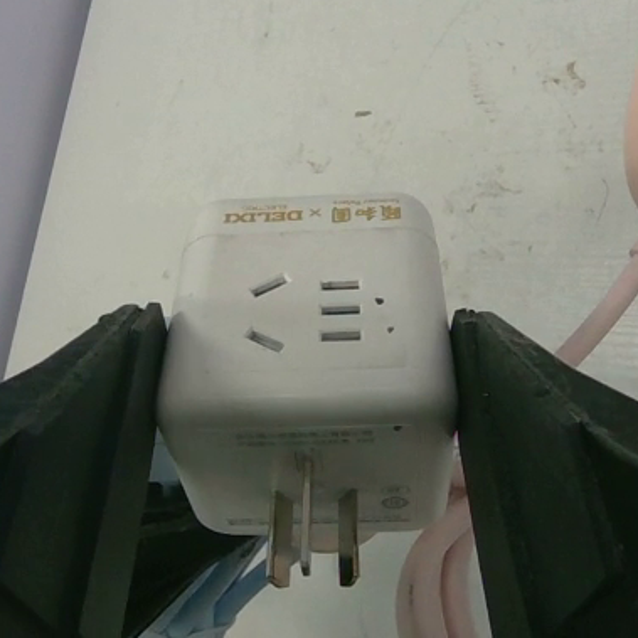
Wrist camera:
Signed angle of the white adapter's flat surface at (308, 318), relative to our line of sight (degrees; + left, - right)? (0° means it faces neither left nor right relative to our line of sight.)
8

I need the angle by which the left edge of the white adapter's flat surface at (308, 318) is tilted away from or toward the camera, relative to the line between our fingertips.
away by 6 deg

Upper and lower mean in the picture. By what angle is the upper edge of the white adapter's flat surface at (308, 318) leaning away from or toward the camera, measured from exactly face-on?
away by 33 deg

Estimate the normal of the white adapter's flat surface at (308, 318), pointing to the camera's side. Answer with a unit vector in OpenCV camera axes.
x=-0.10, y=-0.54, z=-0.83

